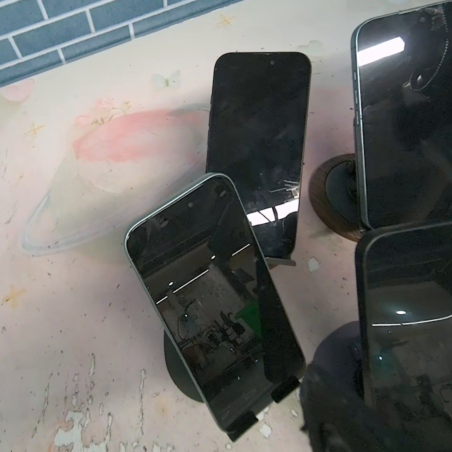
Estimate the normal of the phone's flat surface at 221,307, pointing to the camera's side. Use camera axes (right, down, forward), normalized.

(0.50, 0.21, -0.84)

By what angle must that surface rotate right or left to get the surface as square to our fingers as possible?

Turn it left by 15 deg

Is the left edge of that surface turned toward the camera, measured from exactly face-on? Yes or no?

Yes

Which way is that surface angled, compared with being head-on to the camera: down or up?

Down

